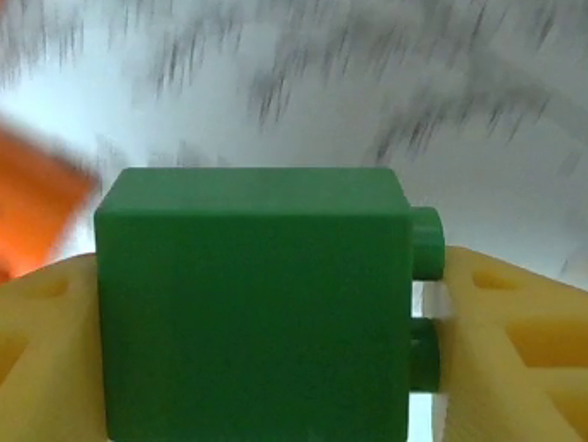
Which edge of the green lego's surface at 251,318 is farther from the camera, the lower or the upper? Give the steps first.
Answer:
Normal (right, down, forward): x=0.06, y=0.34, z=-0.94
Result: the lower edge
